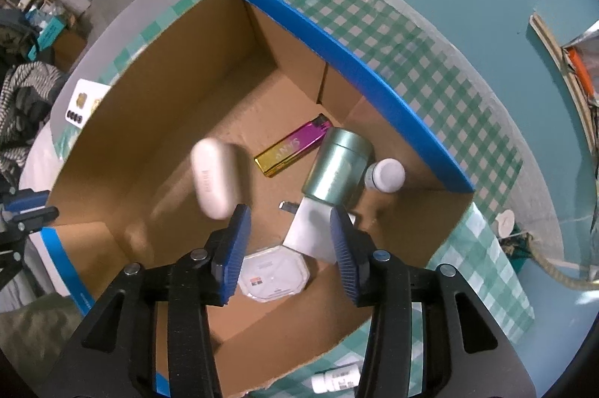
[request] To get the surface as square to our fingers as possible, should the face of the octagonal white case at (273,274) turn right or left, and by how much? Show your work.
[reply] Normal (right, down, forward): x=-0.03, y=0.07, z=-1.00
Fingers: x=-0.04, y=-0.44, z=0.90
Result: turn it 5° right
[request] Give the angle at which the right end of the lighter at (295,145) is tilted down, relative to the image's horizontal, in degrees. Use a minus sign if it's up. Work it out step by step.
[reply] Ends: right (329,119); left (261,171)
Result: -37
